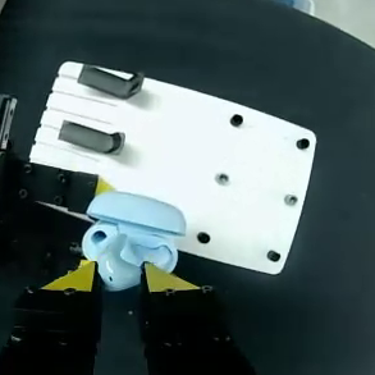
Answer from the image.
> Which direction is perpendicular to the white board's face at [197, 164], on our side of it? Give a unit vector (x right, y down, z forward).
[0.09, 0.00, -1.00]
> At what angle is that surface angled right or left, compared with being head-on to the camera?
7 degrees right
